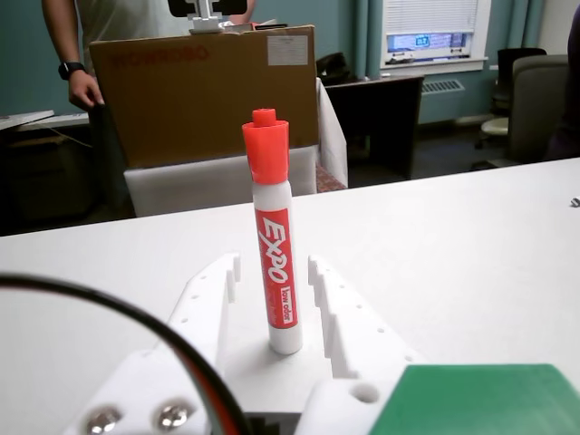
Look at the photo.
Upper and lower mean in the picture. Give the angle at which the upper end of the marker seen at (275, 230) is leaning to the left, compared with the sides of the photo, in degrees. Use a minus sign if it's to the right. 6
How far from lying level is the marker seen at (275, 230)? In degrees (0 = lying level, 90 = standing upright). 89 degrees
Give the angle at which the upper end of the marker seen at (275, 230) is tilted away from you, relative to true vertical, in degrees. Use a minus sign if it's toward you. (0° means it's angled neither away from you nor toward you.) -1
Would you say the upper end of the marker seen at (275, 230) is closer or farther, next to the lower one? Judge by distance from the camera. closer
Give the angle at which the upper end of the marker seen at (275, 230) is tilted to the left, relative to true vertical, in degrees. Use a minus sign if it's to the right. -1
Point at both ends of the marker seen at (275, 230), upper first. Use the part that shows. (262, 109) and (288, 354)
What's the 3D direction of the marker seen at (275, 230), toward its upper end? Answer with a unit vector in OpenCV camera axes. [-0.07, -0.87, -0.48]
